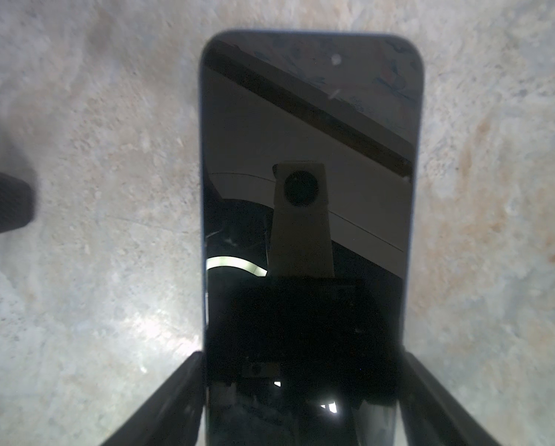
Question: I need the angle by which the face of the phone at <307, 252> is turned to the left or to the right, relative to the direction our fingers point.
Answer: 0 degrees

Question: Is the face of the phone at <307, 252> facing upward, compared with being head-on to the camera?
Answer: no

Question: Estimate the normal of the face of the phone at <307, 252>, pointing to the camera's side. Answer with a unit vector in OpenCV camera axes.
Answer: (-0.09, 0.13, -0.99)

